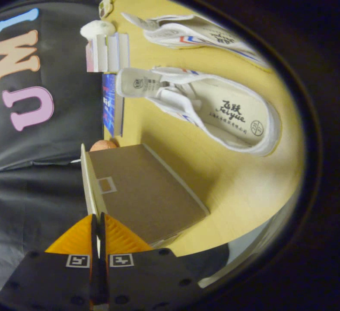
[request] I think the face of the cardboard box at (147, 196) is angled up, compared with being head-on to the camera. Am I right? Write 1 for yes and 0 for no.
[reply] 1
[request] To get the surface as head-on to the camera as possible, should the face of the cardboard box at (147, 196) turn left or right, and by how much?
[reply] turn it 16° left
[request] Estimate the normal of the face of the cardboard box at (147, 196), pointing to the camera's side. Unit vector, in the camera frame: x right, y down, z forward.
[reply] [0.26, -0.84, -0.49]
